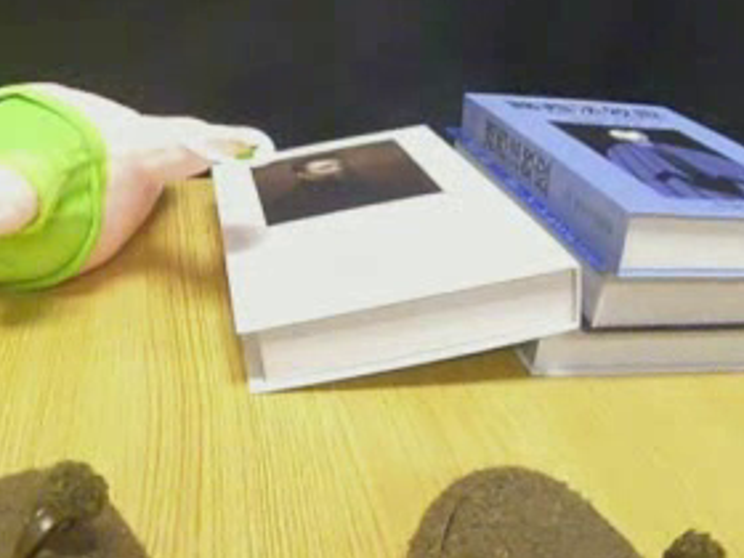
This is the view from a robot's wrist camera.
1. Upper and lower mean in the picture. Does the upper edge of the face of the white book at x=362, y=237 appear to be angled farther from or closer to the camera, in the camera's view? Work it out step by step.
Normal (right, down, forward): [-0.14, -0.86, -0.48]
Result: Farther from the camera.
